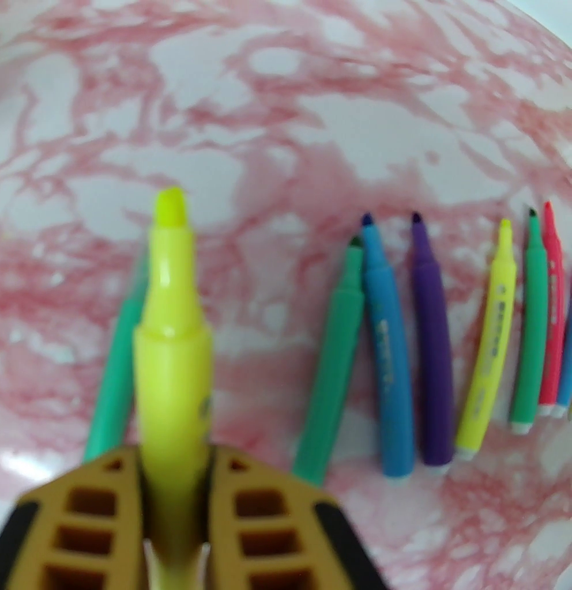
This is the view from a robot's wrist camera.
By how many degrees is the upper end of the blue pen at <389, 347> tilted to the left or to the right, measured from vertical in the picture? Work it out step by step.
Ends: upper <364, 214>; lower <396, 479>
Result: 7 degrees left
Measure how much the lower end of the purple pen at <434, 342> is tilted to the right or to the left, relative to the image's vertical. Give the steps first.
Ends: lower <434, 471>; upper <414, 212>
Result: 5 degrees right
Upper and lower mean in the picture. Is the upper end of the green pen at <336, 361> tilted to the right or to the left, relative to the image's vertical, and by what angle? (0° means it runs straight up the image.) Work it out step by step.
Ends: upper <355, 236>; lower <303, 482>
Result: 12 degrees right
